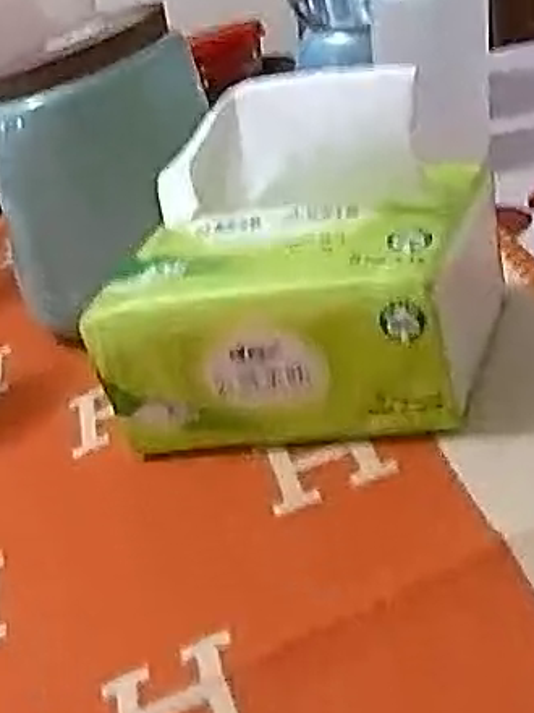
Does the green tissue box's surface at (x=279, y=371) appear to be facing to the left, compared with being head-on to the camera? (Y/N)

Y

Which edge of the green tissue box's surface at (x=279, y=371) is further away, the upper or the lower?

The lower edge

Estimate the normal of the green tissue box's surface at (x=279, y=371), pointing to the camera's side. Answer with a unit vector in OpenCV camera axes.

[-0.31, 0.55, -0.78]

